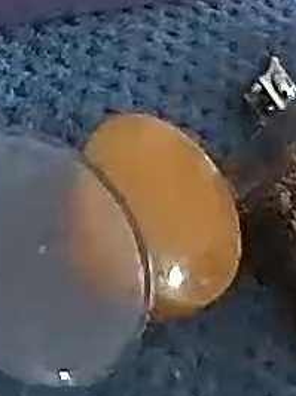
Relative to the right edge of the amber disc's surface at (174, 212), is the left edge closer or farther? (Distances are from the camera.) closer
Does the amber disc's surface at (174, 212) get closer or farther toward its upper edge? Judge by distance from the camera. farther
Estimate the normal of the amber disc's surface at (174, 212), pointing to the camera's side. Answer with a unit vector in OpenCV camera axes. [0.61, -0.45, -0.65]
